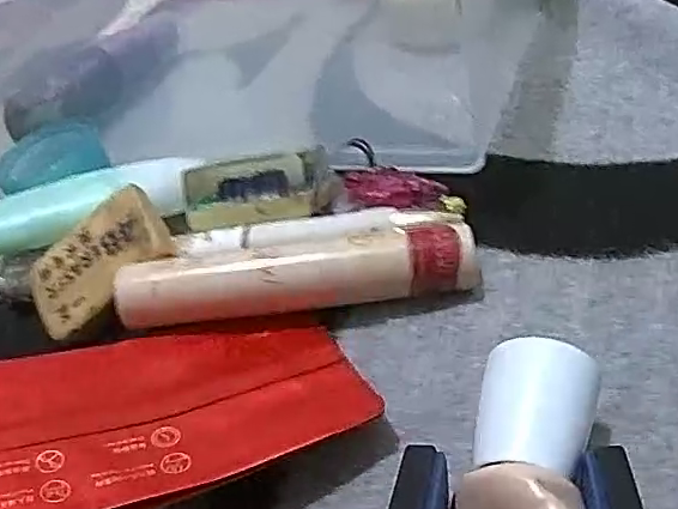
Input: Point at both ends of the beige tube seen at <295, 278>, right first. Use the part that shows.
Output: <476, 252> and <114, 305>
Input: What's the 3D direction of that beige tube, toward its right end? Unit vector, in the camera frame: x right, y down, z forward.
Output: (0.99, -0.14, -0.09)
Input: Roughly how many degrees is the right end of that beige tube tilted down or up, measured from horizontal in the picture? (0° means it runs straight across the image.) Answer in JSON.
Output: {"direction": "up", "degrees": 8}
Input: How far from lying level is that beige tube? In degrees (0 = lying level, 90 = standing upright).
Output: 4°.
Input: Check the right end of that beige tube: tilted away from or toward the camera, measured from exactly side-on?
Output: Toward.
